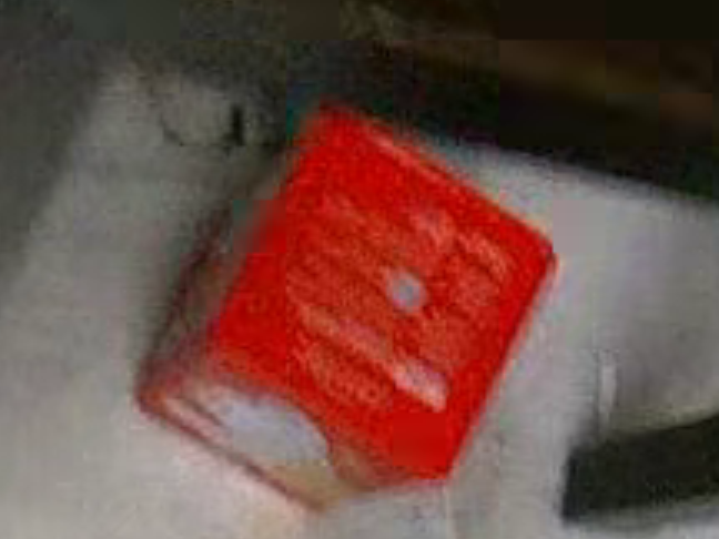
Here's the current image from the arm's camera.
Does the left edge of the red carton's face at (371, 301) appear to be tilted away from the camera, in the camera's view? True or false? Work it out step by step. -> Normal (right, down, forward): [0.37, -0.18, -0.91]
Result: False.
